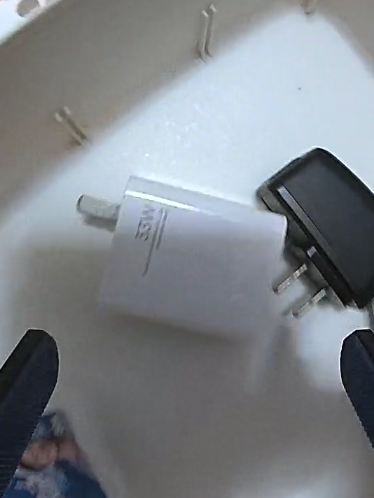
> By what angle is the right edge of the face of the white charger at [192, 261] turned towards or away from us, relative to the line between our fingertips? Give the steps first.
Normal (right, down, forward): [0.05, 0.09, -0.99]
Line between the fingertips: [1.00, 0.01, -0.01]
Result: 3° away
